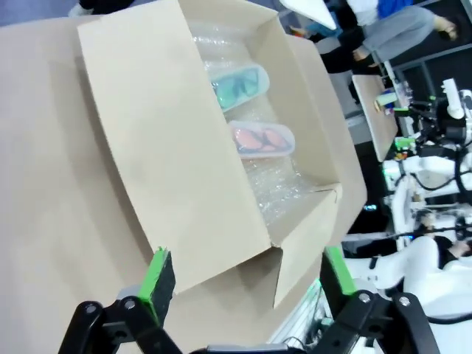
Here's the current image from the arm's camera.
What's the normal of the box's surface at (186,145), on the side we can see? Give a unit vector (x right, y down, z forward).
x=0.35, y=-0.05, z=-0.94
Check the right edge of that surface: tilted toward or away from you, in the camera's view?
away
